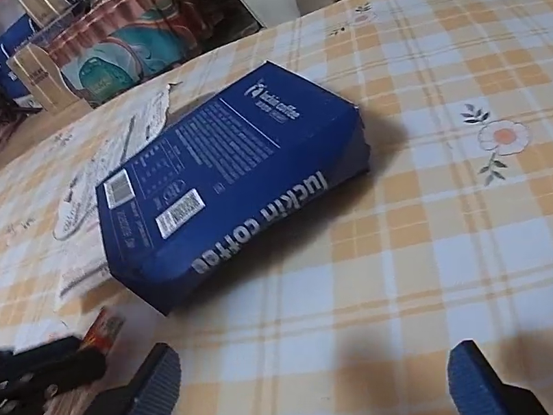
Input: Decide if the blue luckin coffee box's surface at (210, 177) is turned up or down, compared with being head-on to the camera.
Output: Up.
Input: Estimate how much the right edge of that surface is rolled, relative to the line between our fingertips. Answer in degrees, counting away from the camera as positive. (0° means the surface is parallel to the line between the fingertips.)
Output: -22
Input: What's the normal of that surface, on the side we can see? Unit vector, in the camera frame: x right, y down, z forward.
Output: [-0.43, -0.63, -0.65]
